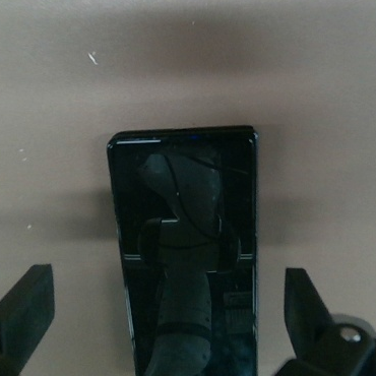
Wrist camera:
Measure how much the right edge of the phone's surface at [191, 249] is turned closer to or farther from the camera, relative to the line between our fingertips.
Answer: 0 degrees
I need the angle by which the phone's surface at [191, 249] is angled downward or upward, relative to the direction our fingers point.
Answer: 9 degrees down
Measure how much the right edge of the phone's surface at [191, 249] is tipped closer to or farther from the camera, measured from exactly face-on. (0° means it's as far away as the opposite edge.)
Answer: 1 degree closer
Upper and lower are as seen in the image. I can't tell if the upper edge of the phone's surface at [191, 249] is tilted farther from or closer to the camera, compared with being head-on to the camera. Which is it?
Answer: Closer
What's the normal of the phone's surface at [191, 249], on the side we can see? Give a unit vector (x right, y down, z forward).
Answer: (-0.02, 0.39, -0.92)
